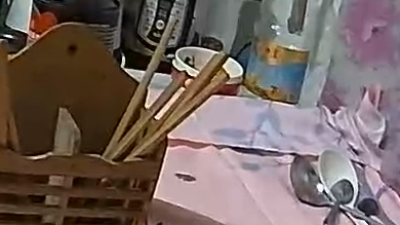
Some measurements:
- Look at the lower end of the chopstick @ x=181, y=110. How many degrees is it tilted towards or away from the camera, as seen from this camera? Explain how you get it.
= Ends: lower x=129, y=159; upper x=230, y=58
Axis, upper to lower (right, down, forward): (-0.68, 0.63, 0.37)
Result: away by 23°
